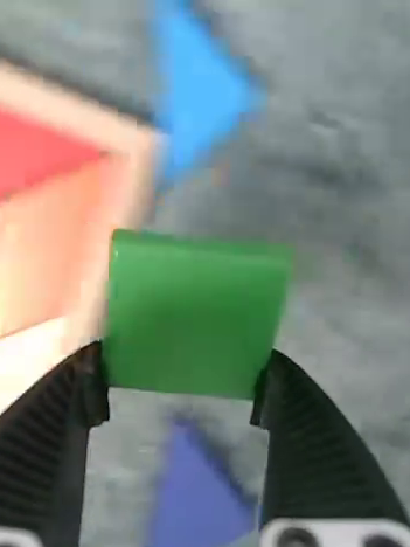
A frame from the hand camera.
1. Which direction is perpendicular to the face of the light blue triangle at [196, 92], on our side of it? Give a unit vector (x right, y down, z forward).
x=-0.01, y=0.26, z=-0.97
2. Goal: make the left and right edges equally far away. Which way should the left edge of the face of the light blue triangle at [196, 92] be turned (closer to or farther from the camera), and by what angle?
turn it 1° closer to the camera
